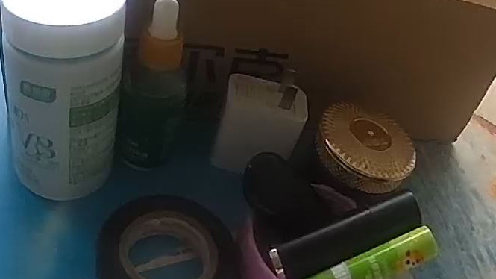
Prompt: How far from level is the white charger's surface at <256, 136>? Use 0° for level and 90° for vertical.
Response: 90°

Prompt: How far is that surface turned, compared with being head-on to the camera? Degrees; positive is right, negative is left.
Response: -1

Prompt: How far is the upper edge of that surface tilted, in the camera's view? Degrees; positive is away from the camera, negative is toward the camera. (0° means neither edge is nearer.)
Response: -41

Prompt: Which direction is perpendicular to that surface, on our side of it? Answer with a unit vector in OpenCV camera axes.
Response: (-0.02, 0.66, -0.75)

